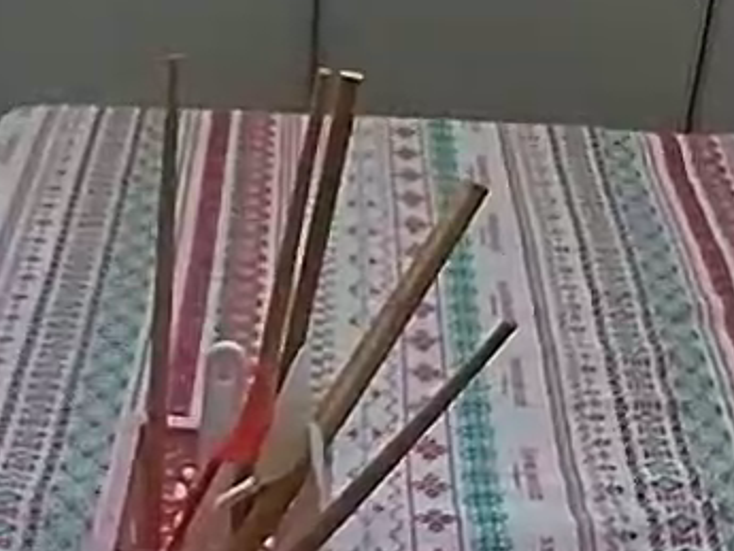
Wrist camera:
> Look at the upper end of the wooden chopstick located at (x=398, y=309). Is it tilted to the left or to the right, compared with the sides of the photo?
To the right
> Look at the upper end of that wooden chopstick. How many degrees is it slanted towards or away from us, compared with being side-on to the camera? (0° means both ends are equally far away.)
Towards us by 2 degrees
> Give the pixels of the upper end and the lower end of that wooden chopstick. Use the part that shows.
(x=481, y=181) and (x=314, y=436)
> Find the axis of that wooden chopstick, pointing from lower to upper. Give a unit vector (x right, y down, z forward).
x=0.55, y=-0.84, z=-0.03
